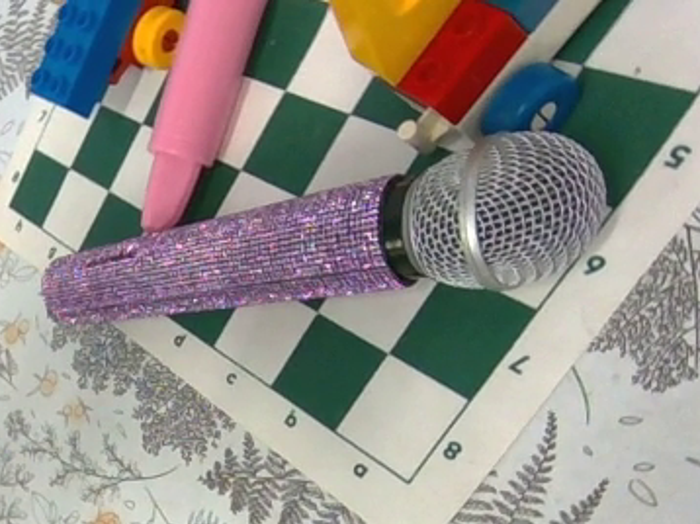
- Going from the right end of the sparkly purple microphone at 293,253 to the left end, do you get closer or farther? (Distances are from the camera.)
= Farther.
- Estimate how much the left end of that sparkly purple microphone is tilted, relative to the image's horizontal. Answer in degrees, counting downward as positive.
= 10
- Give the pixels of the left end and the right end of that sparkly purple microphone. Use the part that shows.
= 44,295 and 605,201
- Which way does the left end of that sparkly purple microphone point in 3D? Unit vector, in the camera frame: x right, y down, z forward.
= [-0.86, 0.09, 0.50]
